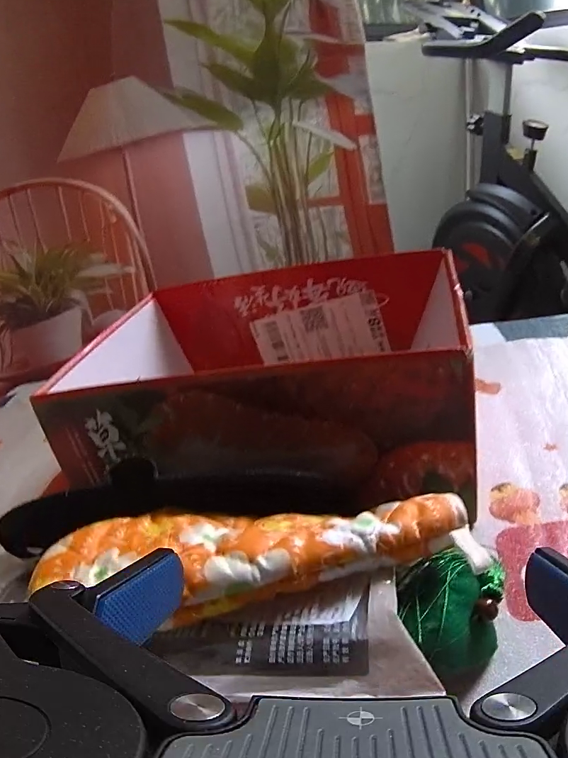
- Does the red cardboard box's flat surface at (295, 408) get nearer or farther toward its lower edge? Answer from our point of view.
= Farther
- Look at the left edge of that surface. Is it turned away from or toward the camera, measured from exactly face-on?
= Away
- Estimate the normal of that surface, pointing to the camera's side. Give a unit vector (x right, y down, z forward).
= [-0.23, 0.46, -0.86]
